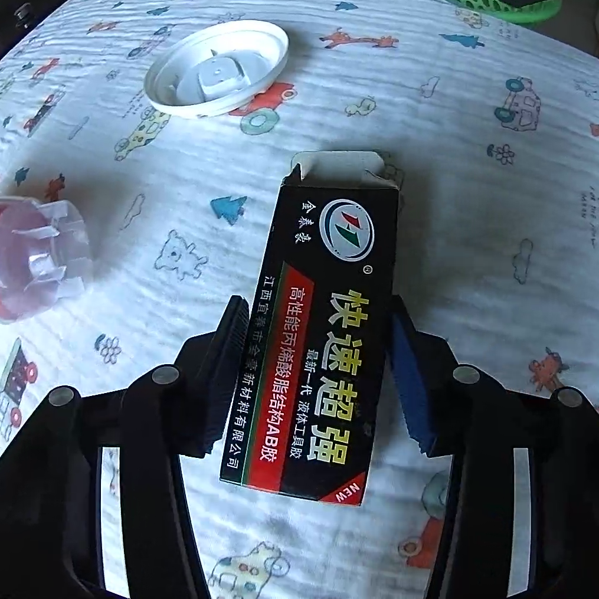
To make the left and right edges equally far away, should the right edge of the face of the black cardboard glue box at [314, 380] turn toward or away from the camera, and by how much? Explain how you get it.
Normal (right, down, forward): [-0.09, -0.37, -0.93]
Result: turn it 3° away from the camera
